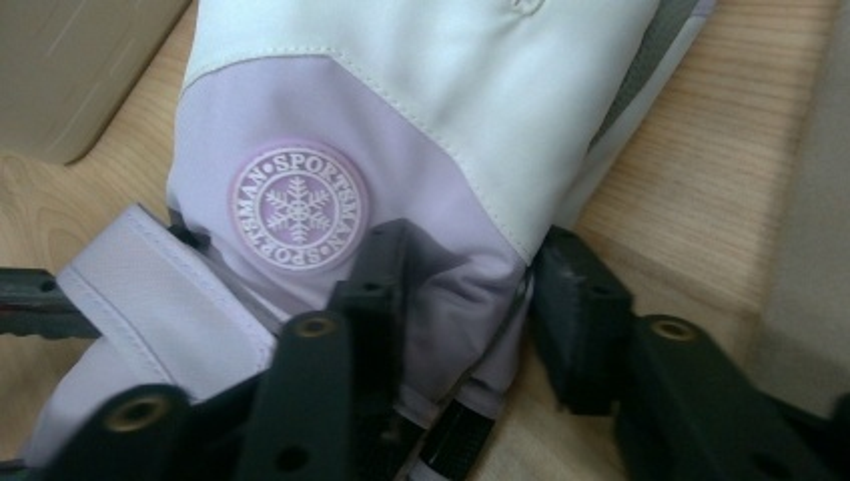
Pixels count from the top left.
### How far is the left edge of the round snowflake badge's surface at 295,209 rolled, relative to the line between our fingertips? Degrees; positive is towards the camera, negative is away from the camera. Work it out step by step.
Normal (right, down, forward): x=-0.07, y=0.26, z=-0.96
Line between the fingertips: x=1.00, y=0.01, z=0.01
Result: -4

